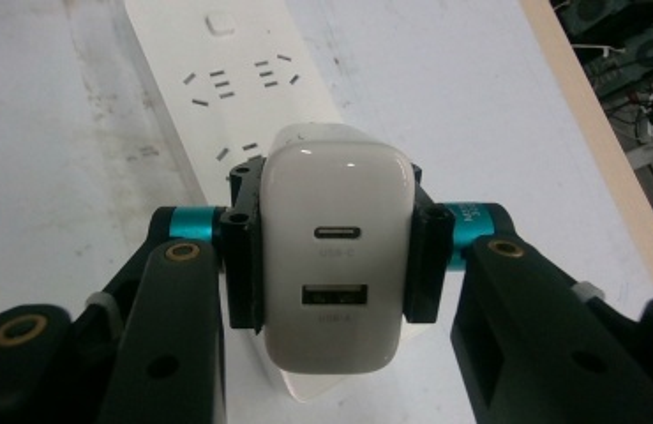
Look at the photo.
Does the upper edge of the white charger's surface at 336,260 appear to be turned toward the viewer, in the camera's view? yes
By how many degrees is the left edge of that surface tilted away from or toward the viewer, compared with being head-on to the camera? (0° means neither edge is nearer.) toward the viewer by 6°
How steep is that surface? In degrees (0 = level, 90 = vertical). 36°
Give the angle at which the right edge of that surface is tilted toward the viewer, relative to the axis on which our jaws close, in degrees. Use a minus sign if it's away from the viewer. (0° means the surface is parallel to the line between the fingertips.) 1
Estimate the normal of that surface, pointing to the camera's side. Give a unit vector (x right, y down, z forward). [0.08, 0.25, -0.97]
